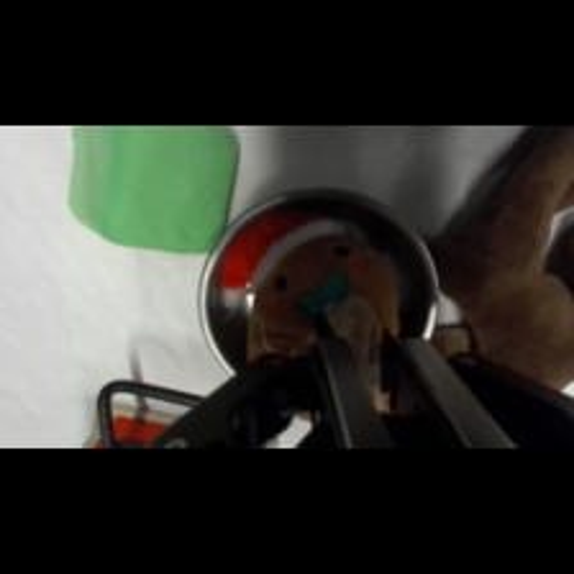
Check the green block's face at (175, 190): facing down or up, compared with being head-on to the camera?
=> Down.
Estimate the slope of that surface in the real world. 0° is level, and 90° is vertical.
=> 36 degrees.
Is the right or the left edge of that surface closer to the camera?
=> Left.
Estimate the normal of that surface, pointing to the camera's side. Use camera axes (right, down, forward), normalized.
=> [0.52, 0.47, -0.71]
